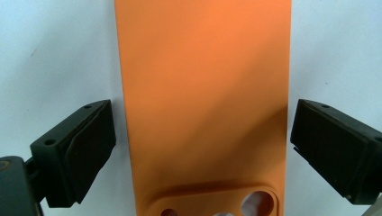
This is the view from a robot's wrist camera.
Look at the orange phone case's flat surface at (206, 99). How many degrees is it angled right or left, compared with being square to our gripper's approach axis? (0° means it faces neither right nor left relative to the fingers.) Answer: Right by 6°
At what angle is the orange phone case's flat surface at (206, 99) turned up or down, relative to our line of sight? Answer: Down by 7°
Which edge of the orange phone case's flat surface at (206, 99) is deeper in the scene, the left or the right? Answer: The right edge
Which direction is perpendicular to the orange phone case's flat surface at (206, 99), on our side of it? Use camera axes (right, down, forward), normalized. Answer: x=0.10, y=0.15, z=-0.98
